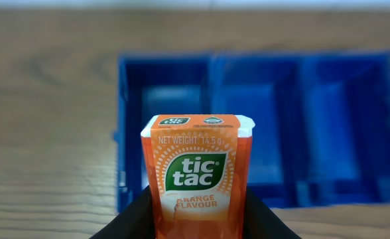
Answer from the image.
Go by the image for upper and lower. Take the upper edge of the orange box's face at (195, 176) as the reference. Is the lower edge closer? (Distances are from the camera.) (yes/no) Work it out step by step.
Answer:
Normal (right, down, forward): (0.00, 0.25, -0.97)
Result: No
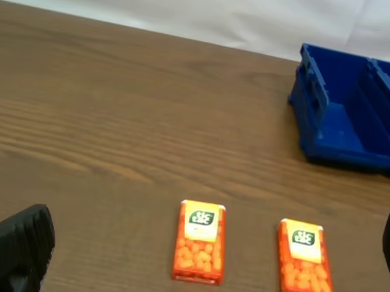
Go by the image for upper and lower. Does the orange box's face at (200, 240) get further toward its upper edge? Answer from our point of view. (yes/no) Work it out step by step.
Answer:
Normal (right, down, forward): (0.12, -0.70, -0.70)
Result: Yes
